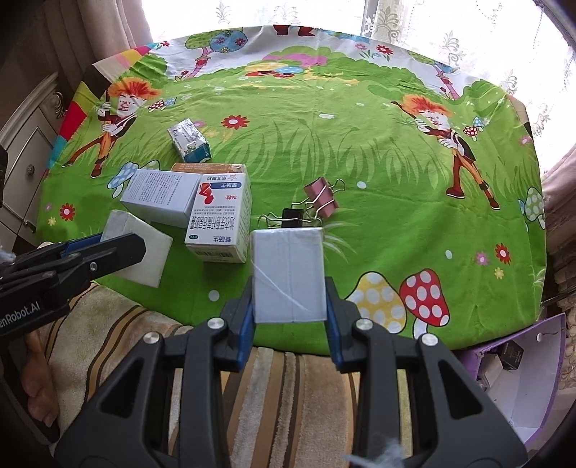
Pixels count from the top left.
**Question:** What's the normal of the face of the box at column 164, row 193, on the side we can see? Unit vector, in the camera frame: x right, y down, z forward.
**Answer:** x=0.03, y=-0.40, z=-0.91

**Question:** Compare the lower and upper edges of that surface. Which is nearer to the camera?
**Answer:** lower

